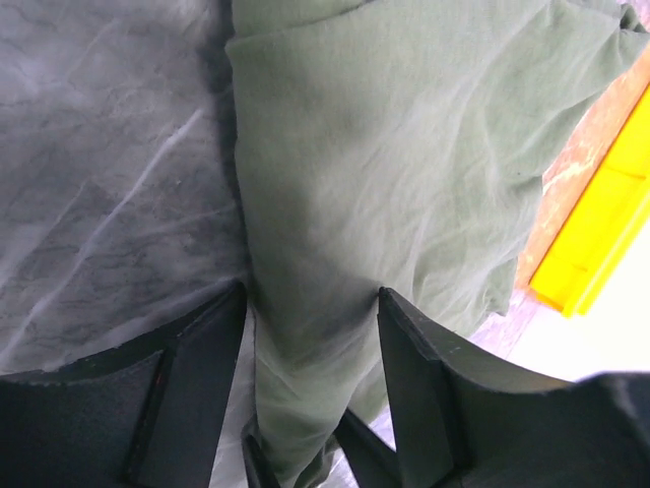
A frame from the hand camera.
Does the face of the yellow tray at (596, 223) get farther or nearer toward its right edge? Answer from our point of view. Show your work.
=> Normal (right, down, forward): (-0.73, -0.27, -0.63)
Result: Nearer.
